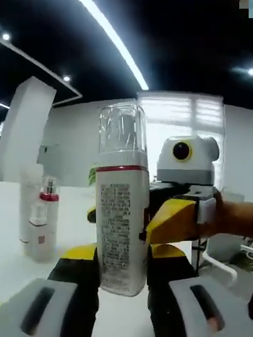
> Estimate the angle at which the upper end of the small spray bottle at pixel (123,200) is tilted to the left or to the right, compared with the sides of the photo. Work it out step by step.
Ends: upper (123,102); lower (122,296)
Result: 0°.
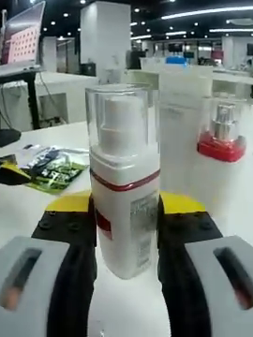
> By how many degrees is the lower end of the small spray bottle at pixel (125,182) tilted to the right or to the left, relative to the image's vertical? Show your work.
Ends: lower (132,278); upper (120,84)
Result: 4° right.
